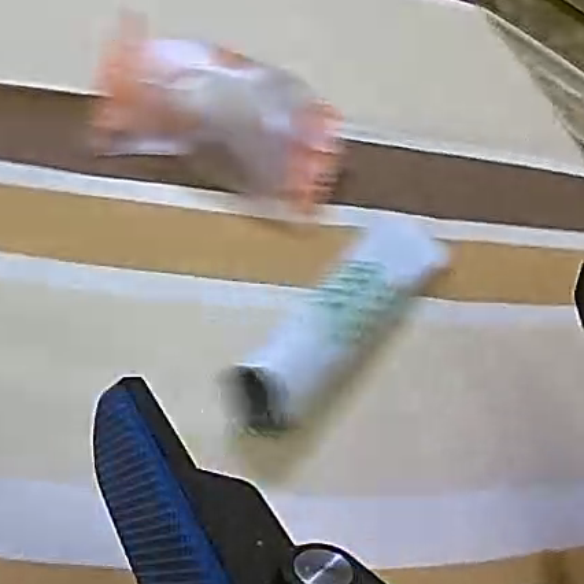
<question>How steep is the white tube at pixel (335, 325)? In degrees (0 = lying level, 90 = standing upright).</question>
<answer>9 degrees</answer>
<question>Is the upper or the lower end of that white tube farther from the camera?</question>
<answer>the upper end</answer>
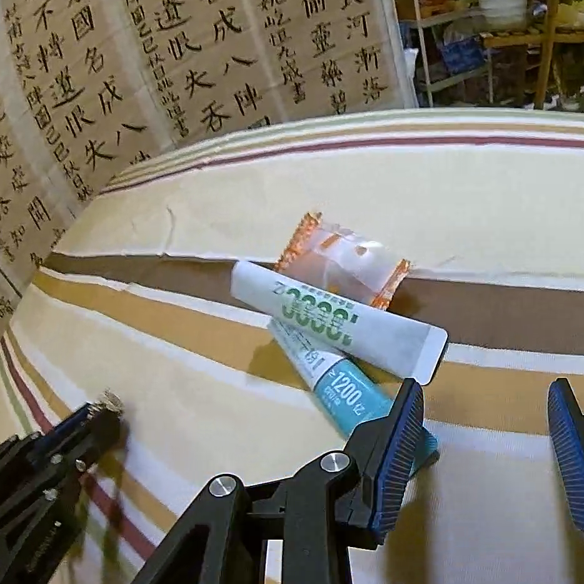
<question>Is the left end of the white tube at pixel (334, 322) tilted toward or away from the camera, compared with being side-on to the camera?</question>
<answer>away from the camera</answer>
